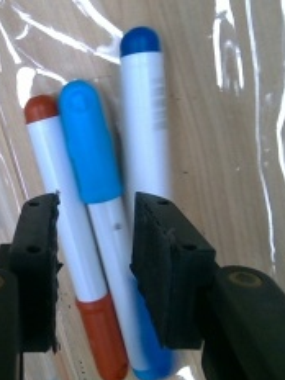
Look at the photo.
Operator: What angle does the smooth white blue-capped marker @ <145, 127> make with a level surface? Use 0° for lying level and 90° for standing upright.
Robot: 1°
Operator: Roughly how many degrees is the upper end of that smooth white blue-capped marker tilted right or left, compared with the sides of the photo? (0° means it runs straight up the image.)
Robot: 3° left
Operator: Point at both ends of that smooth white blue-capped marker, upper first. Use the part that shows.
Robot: <139, 27> and <150, 219>
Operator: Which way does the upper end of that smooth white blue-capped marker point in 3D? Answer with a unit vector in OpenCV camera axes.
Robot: x=-0.06, y=-0.97, z=-0.25
